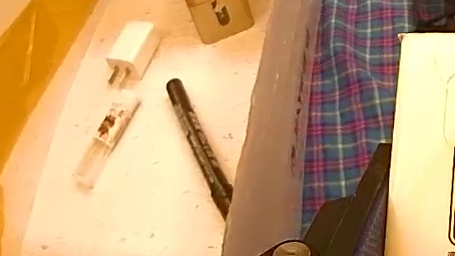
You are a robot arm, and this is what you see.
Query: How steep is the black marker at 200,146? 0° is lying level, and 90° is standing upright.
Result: 1°
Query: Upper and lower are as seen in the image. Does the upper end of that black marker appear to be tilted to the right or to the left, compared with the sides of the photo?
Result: Left
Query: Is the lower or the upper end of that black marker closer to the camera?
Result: Lower
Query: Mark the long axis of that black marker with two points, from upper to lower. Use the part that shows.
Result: 172,78 and 233,212
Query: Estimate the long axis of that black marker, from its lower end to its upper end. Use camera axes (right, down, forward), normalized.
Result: x=-0.36, y=-0.69, z=0.63
